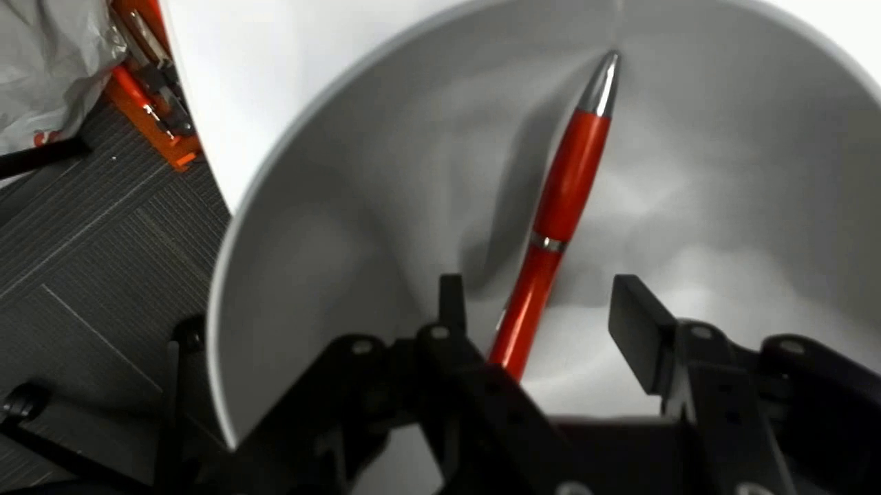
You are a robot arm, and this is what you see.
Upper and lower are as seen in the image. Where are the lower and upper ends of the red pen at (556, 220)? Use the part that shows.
(502, 376) and (615, 51)
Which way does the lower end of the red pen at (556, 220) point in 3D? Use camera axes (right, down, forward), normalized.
(-0.22, 0.89, 0.40)
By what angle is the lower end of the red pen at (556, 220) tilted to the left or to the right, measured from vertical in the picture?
19 deg to the left
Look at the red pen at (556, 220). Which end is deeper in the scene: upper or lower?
The lower end
